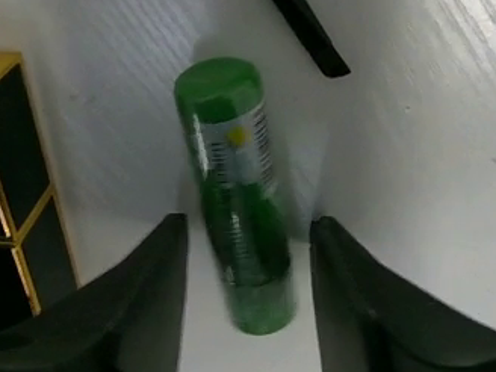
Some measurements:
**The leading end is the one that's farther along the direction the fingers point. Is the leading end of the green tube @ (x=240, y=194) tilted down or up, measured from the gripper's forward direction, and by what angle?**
up by 73°

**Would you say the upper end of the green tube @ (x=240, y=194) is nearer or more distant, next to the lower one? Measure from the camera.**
nearer

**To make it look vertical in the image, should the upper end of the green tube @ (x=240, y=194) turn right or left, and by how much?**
turn it right by 13°

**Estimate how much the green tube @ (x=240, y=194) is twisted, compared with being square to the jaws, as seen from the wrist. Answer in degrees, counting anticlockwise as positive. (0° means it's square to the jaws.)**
10

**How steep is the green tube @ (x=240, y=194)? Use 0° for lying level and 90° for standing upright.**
0°

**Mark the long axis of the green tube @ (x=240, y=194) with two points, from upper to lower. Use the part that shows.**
(x=208, y=59) and (x=273, y=333)

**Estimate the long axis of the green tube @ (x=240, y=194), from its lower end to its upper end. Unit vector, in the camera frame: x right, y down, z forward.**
(-0.18, -0.79, -0.58)

